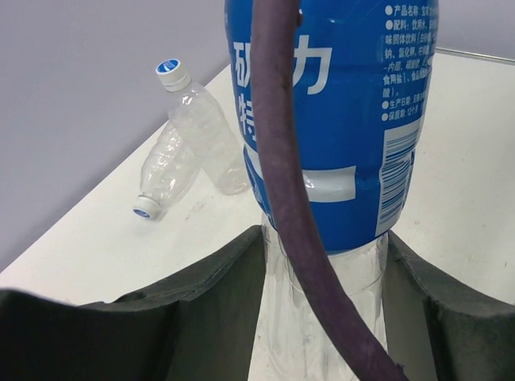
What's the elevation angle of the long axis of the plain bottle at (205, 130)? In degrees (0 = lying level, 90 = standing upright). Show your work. Ends: upper (165, 61); lower (240, 192)
Axis, lower to upper (right, down, forward): [-0.32, -0.65, -0.69]
Up: [-0.29, -0.60, -0.74]
Result: 86°
